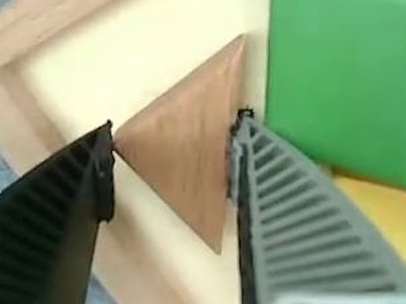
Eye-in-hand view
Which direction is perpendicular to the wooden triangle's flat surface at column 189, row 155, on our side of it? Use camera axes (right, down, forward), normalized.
x=0.07, y=0.51, z=-0.86
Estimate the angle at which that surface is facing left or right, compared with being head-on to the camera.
3° right.
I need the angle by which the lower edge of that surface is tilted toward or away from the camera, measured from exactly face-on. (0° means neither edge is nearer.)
31° away from the camera.
